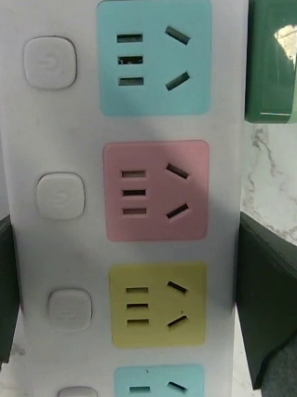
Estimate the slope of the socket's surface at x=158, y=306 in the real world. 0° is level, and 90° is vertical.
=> 13 degrees
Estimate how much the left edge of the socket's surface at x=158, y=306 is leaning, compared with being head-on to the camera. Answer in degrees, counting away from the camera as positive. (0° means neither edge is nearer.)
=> -4
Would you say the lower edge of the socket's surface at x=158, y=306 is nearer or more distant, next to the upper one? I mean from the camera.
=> more distant
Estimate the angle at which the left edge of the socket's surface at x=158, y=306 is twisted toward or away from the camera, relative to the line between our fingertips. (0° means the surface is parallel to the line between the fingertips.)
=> 0 degrees
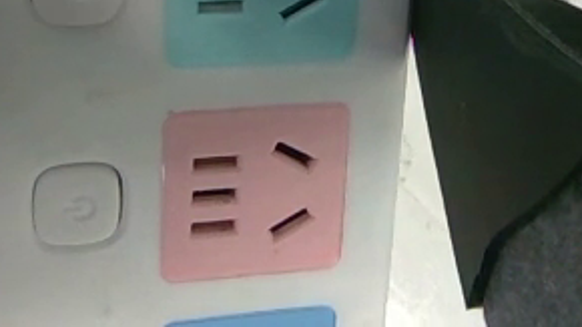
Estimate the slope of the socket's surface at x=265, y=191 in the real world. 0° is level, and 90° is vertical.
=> 2 degrees
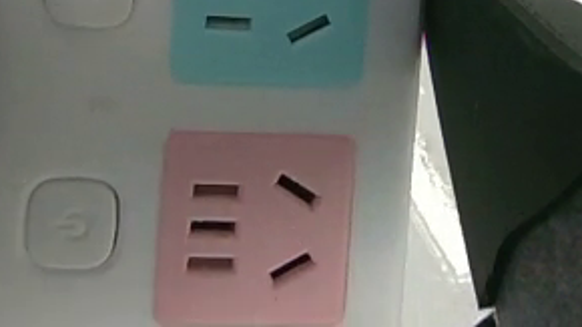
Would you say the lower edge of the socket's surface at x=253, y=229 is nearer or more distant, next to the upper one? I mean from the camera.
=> more distant
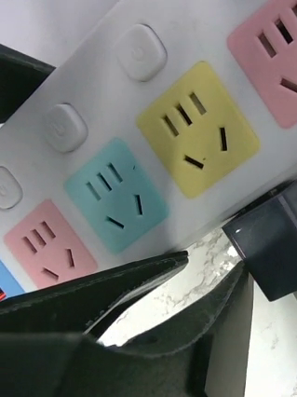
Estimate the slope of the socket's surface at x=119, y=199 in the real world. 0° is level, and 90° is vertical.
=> 0 degrees
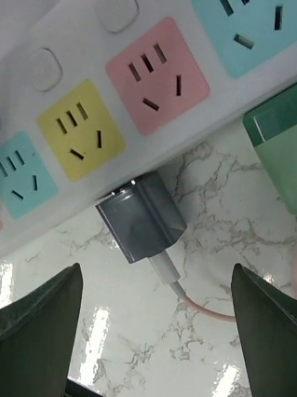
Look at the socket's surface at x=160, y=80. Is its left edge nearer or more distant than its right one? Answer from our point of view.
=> more distant
